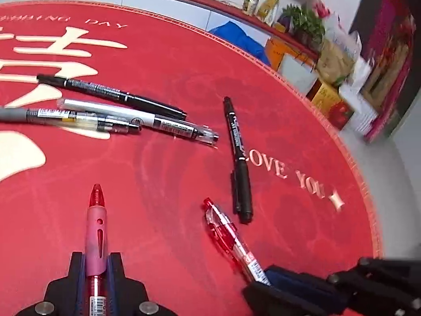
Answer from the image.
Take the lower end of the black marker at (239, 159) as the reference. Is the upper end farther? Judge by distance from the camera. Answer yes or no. yes
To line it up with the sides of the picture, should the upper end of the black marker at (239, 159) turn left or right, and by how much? turn it 8° right
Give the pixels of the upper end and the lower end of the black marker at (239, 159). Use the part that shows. (227, 96) and (244, 223)
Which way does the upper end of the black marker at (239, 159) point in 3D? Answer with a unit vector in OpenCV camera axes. [-0.02, -0.74, 0.67]
